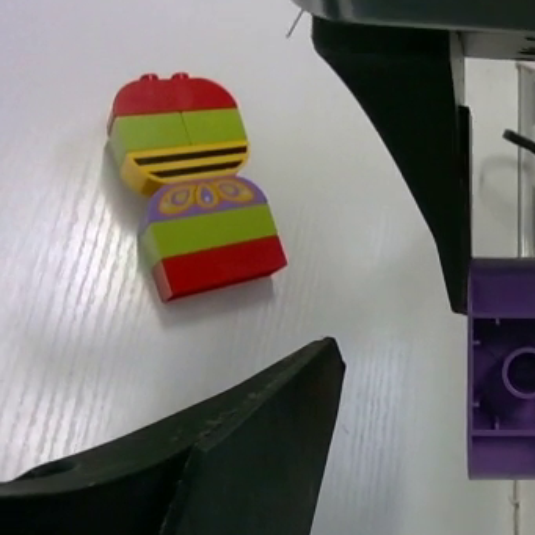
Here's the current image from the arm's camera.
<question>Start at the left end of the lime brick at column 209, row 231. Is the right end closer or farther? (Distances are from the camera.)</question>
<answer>farther</answer>
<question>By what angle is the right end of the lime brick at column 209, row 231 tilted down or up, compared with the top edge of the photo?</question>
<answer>12° up</answer>
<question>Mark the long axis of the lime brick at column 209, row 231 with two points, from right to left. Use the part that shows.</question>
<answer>column 272, row 217 and column 140, row 245</answer>
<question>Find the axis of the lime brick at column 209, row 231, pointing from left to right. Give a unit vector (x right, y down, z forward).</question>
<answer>(0.91, -0.26, 0.33)</answer>
